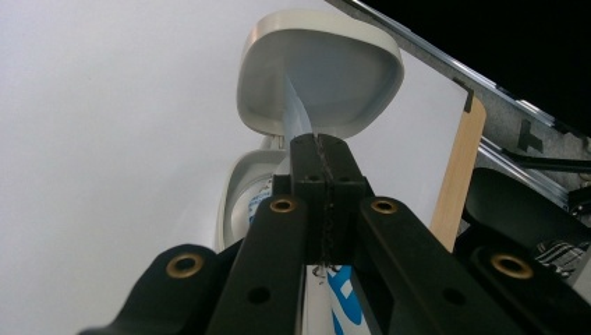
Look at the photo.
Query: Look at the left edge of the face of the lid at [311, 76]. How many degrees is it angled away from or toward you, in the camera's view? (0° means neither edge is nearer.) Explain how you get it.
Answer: Normal (right, down, forward): (0.03, 0.90, -0.44)
Result: Toward by 5 degrees.
